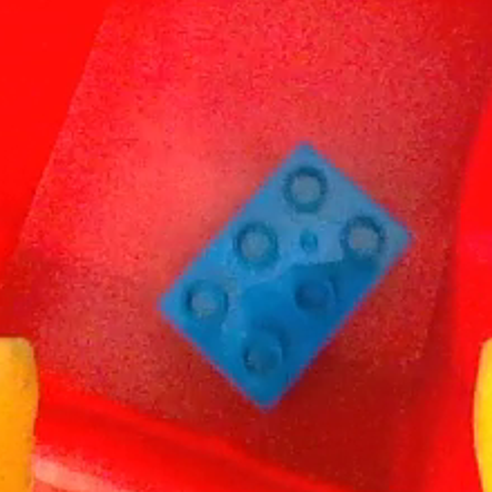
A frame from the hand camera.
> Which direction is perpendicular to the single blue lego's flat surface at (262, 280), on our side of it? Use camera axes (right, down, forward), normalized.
[-0.10, -0.04, -0.99]
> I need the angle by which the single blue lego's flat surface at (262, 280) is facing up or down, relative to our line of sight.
0°
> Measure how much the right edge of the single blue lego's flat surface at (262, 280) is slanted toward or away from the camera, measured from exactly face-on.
5° toward
